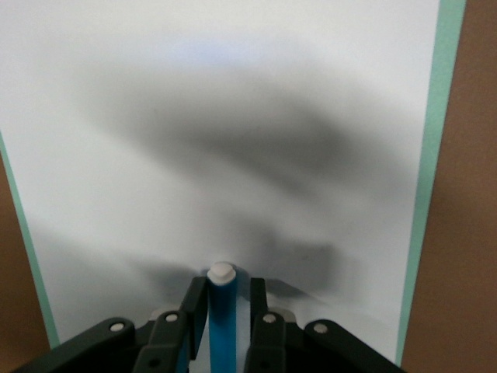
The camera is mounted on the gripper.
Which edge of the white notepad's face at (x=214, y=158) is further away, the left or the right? left
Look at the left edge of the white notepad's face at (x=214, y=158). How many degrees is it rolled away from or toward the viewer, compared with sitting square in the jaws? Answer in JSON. {"direction": "away", "degrees": 7}
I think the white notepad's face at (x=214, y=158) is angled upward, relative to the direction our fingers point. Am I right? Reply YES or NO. NO
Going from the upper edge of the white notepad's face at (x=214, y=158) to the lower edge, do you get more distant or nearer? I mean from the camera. more distant
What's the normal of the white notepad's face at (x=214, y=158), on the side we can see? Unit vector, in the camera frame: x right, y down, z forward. [-0.11, 0.28, -0.95]
